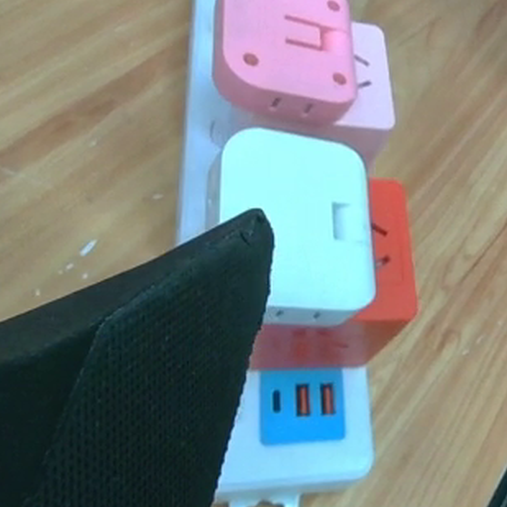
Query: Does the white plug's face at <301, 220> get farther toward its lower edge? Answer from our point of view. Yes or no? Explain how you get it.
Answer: Normal (right, down, forward): x=0.34, y=-0.36, z=-0.87
Result: no
